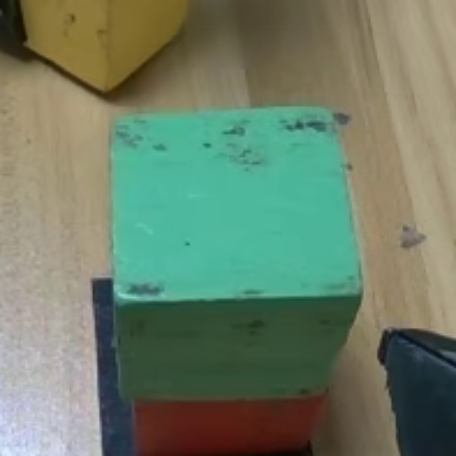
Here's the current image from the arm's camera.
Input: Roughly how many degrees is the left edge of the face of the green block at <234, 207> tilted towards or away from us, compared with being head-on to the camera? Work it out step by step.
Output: Normal (right, down, forward): (0.09, -0.57, -0.82)
Result: 7 deg towards.
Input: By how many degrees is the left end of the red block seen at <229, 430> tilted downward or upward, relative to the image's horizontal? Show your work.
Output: Ends: left <134, 436>; right <328, 424>
Result: 4 deg down.
